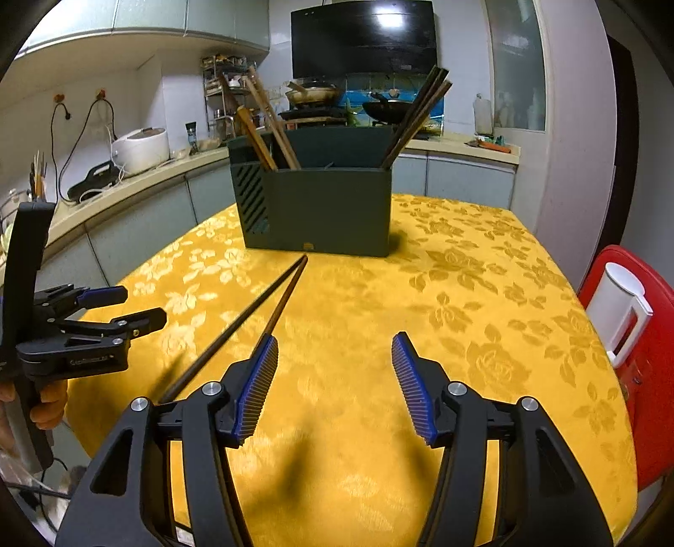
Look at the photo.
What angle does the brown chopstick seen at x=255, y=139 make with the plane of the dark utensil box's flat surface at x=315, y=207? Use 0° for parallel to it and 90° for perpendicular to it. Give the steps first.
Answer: Ends: upper x=239, y=106; lower x=272, y=172
Axis, lower to upper (right, down, forward): (-0.27, -0.58, -0.77)
Other normal: (-0.22, 0.56, -0.80)
Result: 21°
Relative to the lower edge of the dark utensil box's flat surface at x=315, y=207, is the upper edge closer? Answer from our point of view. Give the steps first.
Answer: Normal (right, down, forward): (-0.22, 0.56, -0.80)
Result: Yes
